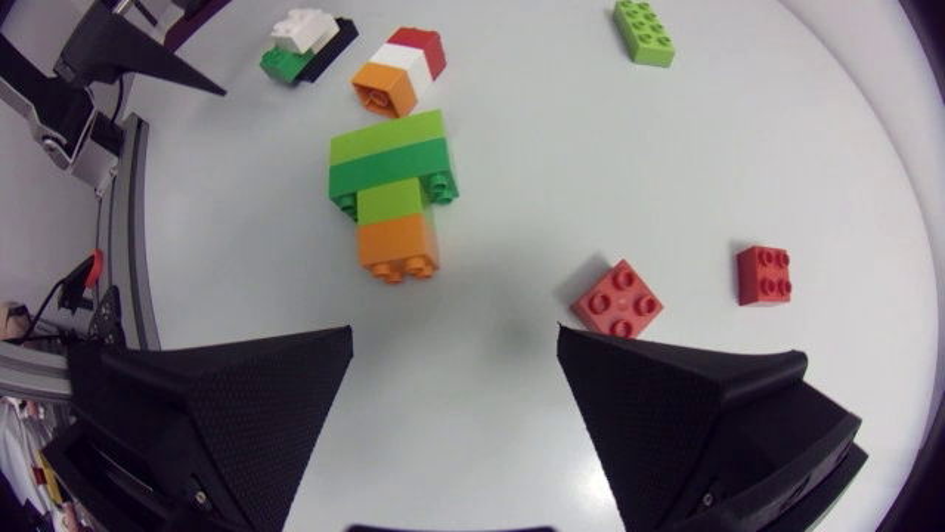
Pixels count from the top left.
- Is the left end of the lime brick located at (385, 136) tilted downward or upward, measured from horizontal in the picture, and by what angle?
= Down by 14 degrees
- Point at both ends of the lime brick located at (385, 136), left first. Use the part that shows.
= (327, 152) and (443, 123)
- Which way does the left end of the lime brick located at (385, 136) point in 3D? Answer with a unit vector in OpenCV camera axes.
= x=-0.98, y=0.17, z=0.07
